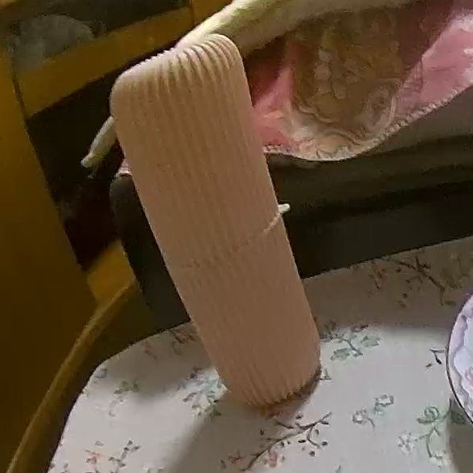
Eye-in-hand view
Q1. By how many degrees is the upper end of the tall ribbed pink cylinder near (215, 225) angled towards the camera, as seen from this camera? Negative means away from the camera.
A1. 23

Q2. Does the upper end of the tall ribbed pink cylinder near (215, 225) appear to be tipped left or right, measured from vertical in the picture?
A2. left

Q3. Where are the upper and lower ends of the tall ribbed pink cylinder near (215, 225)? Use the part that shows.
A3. (164, 52) and (285, 398)

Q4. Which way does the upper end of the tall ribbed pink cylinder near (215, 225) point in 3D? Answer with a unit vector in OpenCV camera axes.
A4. [-0.35, -0.86, -0.38]

